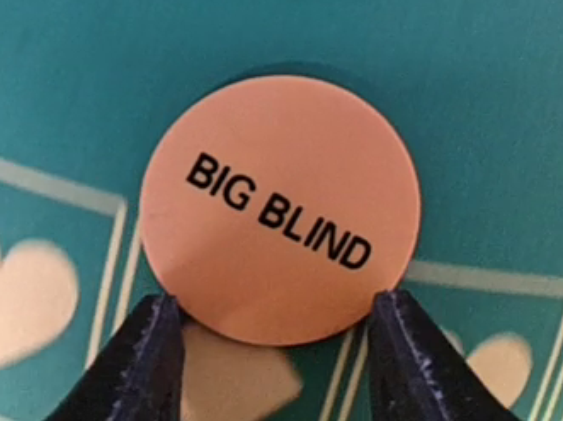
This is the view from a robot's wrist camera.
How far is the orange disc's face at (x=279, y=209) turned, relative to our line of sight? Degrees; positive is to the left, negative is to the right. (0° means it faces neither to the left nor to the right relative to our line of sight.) -2
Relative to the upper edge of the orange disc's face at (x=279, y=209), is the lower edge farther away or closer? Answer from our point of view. Farther away.
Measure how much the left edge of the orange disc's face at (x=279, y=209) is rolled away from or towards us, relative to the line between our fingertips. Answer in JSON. {"direction": "towards", "degrees": 2}
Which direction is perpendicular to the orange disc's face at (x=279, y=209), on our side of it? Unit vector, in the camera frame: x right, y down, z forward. (0.04, 0.18, -0.98)
